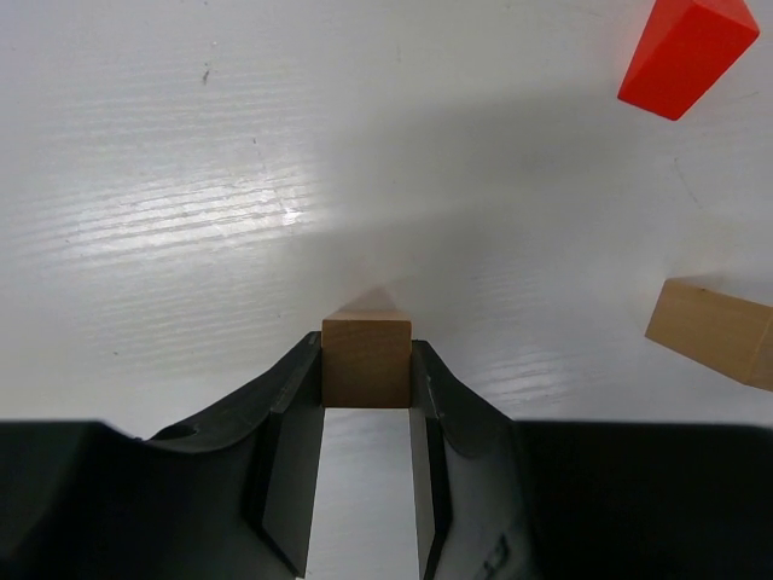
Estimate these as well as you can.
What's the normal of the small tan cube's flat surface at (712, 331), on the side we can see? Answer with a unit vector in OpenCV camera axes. [-0.94, -0.32, -0.14]
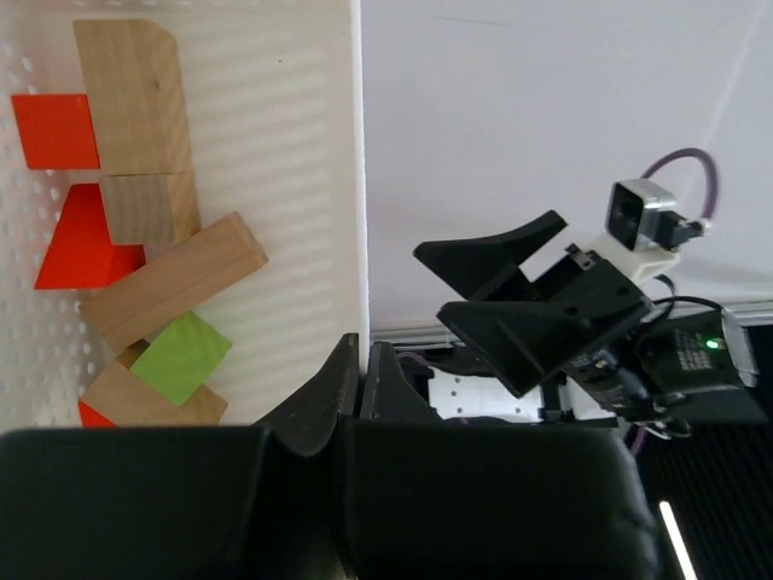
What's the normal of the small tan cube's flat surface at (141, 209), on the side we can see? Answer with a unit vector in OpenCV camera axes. [-0.01, 0.32, -0.95]
